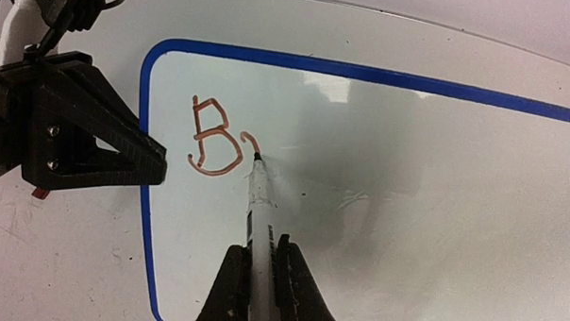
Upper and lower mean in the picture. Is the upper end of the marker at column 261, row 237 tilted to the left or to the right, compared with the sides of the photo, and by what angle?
2° left
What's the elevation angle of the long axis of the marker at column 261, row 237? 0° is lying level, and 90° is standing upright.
35°
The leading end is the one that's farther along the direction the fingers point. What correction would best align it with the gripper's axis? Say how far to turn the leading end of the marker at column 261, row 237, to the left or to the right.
turn it 1° right
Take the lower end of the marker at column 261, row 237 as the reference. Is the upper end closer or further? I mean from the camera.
further
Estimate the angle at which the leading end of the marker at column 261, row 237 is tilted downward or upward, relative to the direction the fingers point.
16° down
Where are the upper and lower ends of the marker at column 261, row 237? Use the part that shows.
column 259, row 153 and column 263, row 320
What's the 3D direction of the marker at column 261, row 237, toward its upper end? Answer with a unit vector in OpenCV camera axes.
(-0.08, -0.38, 0.92)
